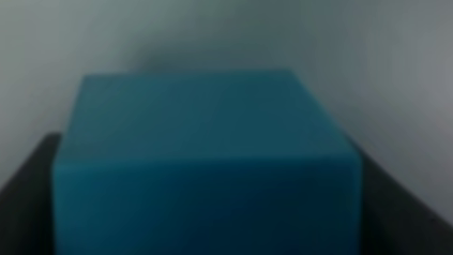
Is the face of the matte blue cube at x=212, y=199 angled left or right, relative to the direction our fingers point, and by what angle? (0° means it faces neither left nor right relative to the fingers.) right by 1 degree
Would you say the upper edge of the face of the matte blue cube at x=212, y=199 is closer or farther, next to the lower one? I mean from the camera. closer
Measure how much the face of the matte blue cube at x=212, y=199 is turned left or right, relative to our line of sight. right by 8 degrees
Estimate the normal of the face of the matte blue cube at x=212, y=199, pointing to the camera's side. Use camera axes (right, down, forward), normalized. x=0.15, y=0.34, z=-0.93
